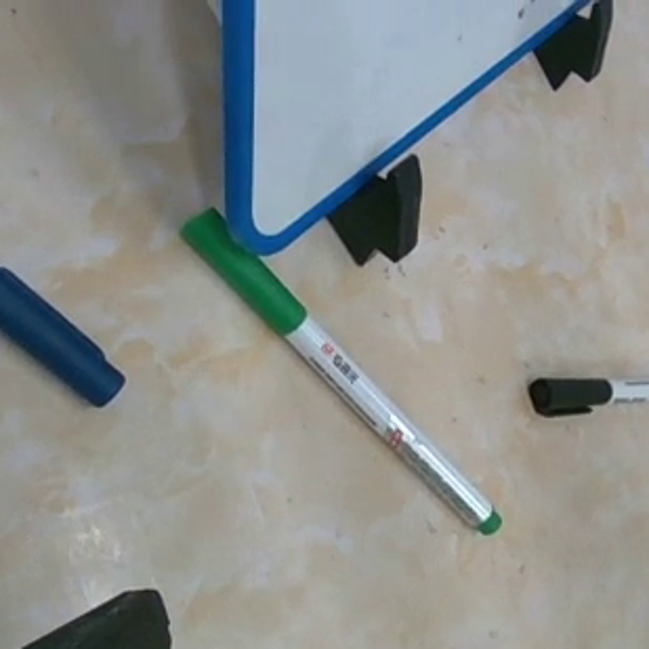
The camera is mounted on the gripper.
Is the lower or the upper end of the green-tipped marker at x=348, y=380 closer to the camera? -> Upper.
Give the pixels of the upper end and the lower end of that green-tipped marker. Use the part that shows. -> x=191, y=219 and x=495, y=531
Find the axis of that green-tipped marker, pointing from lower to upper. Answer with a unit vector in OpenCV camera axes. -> (-0.66, -0.69, -0.29)
